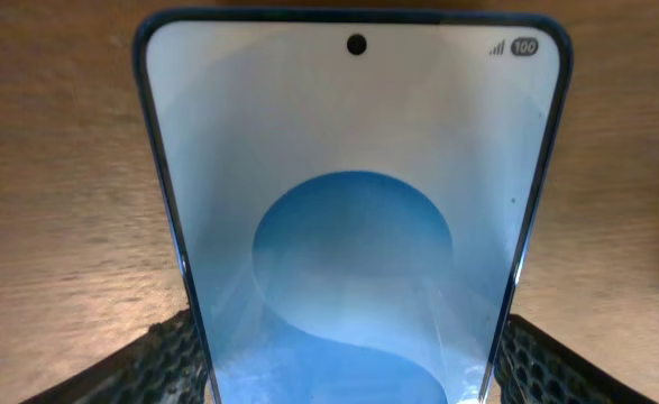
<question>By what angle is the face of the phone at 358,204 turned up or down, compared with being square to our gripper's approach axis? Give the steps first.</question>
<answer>Normal (right, down, forward): (-0.04, 0.42, -0.91)
Fingers: (0.08, -0.44, 0.90)
Result: 1° up</answer>
